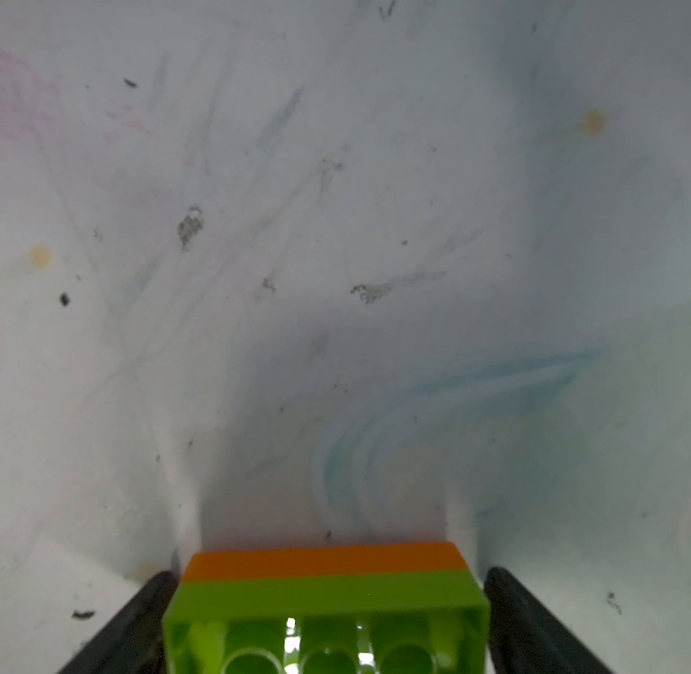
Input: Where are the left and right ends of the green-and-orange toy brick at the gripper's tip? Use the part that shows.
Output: [164, 610] and [488, 602]
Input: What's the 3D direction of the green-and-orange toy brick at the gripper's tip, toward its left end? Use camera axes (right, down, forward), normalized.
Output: (-1.00, 0.00, -0.07)
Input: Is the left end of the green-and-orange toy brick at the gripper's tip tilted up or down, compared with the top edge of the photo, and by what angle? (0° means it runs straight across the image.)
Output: Down by 1°.
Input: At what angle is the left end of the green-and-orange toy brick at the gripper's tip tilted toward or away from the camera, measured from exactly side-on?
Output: Toward by 1°.
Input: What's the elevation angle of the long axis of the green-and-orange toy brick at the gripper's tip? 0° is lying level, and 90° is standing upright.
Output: 0°.
